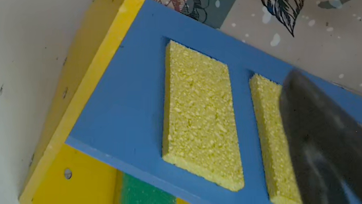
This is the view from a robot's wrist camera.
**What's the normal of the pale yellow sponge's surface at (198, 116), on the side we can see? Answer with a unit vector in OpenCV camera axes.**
x=0.47, y=-0.49, z=-0.74

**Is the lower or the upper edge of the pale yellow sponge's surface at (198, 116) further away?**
Upper.

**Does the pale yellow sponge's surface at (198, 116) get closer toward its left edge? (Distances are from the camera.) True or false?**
True.

